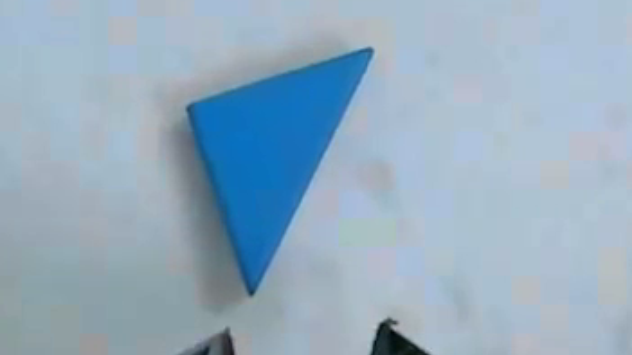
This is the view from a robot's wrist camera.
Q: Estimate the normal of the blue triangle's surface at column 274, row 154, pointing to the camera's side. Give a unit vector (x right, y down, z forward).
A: (0.15, -0.09, -0.99)
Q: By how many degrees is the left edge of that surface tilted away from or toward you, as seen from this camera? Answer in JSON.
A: {"direction": "toward", "degrees": 6}
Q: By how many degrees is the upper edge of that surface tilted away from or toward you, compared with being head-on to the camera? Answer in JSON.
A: {"direction": "away", "degrees": 7}
